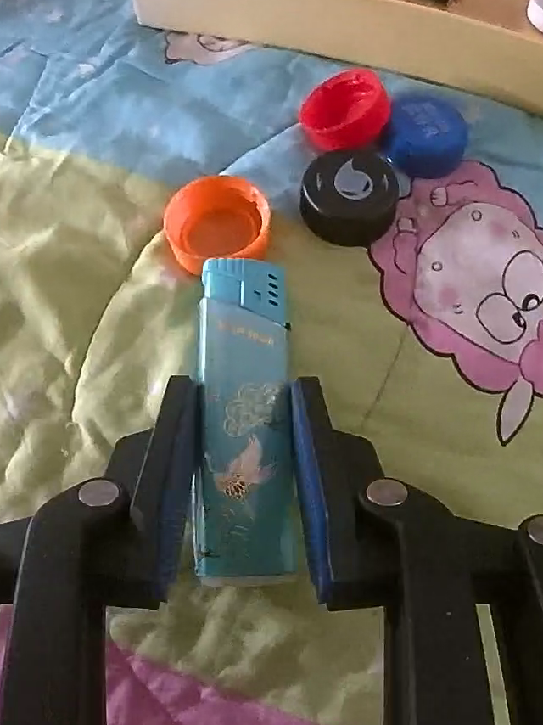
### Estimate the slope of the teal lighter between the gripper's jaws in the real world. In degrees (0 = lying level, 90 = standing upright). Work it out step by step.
Ends: upper (243, 258); lower (246, 583)
Axis, lower to upper (right, down, forward): x=-0.03, y=-0.93, z=0.36
Up: x=-0.03, y=-0.36, z=-0.93
Result: 0 degrees

